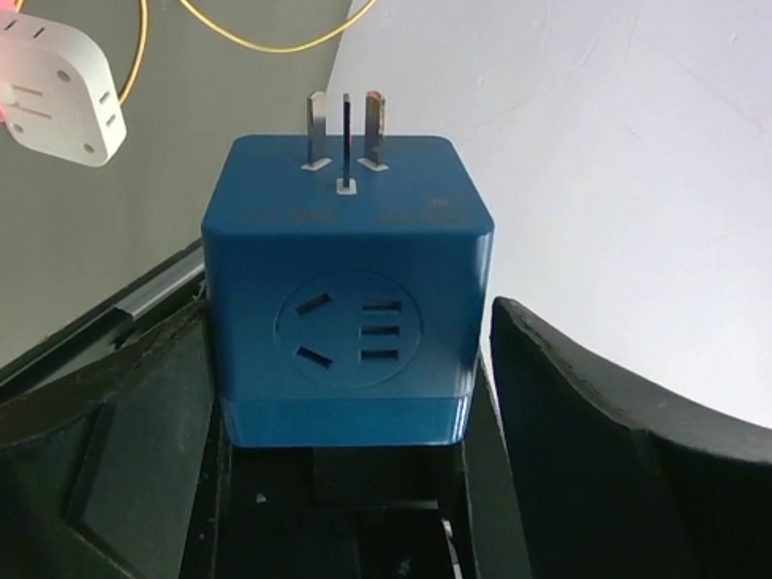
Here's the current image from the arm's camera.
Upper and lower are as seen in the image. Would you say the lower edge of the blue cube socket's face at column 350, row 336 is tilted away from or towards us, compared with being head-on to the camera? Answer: Away from us.
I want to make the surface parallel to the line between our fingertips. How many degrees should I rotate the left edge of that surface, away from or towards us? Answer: Turn it away from us by 2 deg.
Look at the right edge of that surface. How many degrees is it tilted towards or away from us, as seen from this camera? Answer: Away from us by 2 deg.
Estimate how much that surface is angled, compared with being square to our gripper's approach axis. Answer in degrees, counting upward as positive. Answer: 20
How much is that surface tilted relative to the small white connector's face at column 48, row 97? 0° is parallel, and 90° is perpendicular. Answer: 27 deg.
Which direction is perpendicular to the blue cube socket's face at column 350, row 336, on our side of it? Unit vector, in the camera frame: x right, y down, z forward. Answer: x=0.07, y=0.57, z=-0.82
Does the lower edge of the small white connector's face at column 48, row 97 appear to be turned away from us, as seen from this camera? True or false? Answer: True.
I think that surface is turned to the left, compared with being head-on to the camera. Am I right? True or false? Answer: True.
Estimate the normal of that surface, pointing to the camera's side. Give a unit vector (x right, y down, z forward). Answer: x=-0.26, y=0.78, z=-0.56
